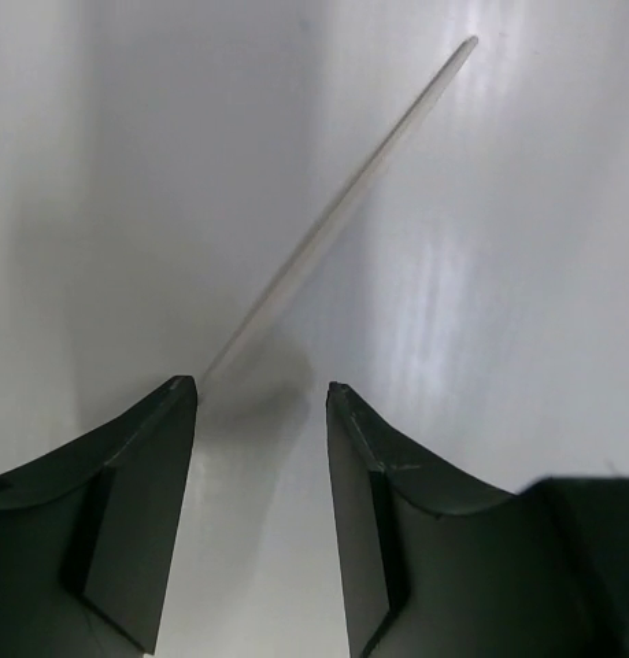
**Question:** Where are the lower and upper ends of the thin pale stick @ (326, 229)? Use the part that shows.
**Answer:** (199, 397) and (473, 35)

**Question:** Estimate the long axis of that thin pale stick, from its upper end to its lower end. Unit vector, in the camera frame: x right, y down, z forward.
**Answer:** [-0.61, 0.79, 0.05]

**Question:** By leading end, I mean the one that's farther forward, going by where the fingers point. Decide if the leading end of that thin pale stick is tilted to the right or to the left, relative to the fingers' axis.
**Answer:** to the right

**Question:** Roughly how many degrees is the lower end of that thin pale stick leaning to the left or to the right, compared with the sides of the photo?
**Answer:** to the left by 37 deg

